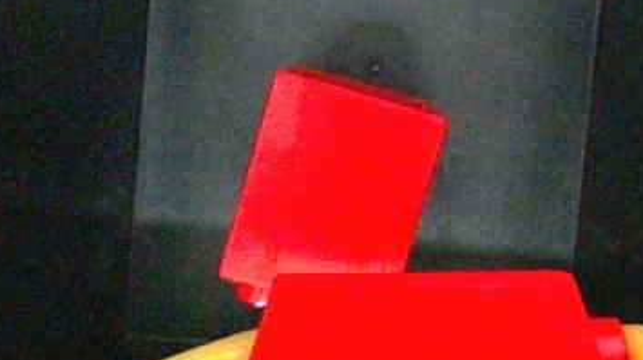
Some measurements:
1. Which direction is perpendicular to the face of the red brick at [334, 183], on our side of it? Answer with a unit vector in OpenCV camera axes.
[-0.07, 0.18, -0.98]
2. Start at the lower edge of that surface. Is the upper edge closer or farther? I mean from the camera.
closer
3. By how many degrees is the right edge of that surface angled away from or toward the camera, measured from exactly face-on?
3° toward
